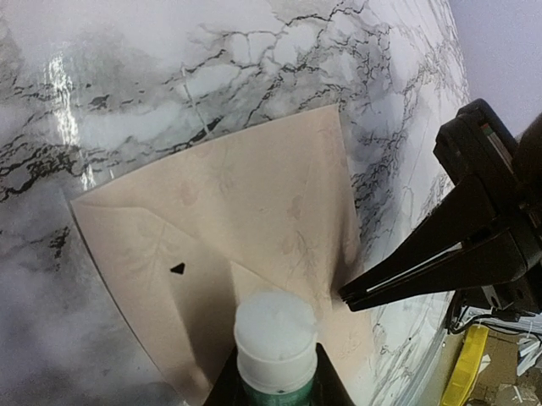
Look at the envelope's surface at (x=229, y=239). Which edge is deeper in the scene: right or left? The right edge
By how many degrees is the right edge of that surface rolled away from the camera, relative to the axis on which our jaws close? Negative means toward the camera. 44
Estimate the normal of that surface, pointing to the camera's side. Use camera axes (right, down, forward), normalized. [0.67, 0.05, -0.74]
